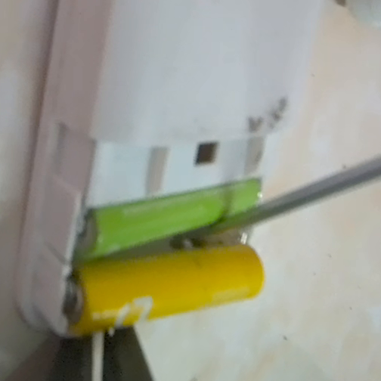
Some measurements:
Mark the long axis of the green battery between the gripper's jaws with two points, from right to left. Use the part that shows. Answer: x=263, y=190 and x=74, y=240
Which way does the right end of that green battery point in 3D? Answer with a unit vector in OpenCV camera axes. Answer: x=0.74, y=-0.18, z=0.65
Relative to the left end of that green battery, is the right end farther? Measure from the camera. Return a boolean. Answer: True
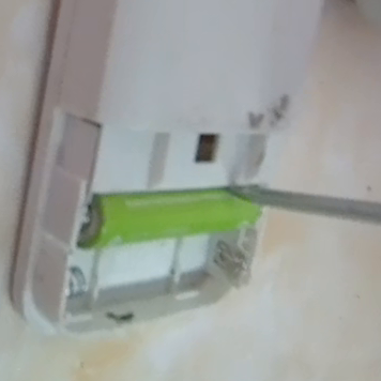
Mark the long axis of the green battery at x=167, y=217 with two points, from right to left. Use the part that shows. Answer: x=261, y=207 and x=77, y=226
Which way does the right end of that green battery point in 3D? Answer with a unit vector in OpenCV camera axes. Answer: x=0.65, y=-0.05, z=0.76
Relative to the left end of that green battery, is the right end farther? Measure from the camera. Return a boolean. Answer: True
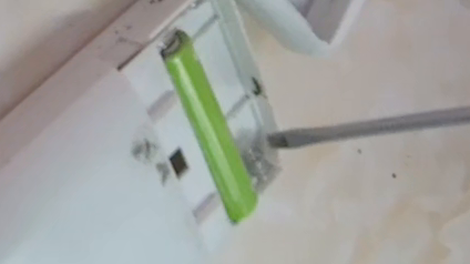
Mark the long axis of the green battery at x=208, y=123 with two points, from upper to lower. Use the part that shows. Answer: x=168, y=34 and x=250, y=218
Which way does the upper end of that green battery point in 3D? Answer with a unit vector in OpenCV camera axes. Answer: x=-0.33, y=-0.76, z=-0.56
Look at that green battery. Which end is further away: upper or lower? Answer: The lower end
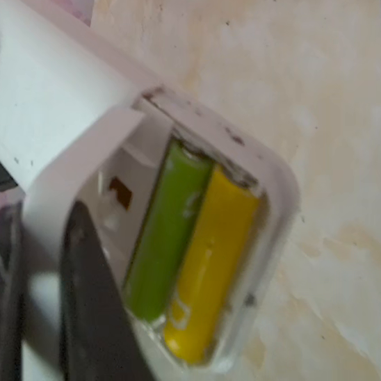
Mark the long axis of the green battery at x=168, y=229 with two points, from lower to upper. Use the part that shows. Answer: x=138, y=319 and x=194, y=148
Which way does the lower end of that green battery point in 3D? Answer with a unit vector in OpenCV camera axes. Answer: x=-0.36, y=0.84, z=0.40
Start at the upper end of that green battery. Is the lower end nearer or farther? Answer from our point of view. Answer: Farther
